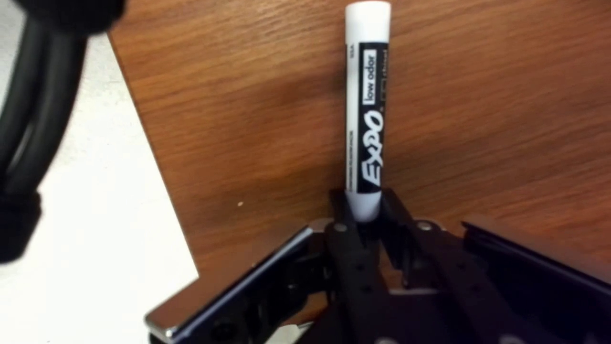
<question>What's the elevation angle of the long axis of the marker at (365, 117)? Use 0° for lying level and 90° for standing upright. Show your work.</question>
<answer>Ends: upper (369, 0); lower (362, 222)
Axis, lower to upper (right, down, forward): (-0.01, -0.97, -0.23)
Up: (-0.05, 0.22, -0.97)
Result: 1 deg.</answer>
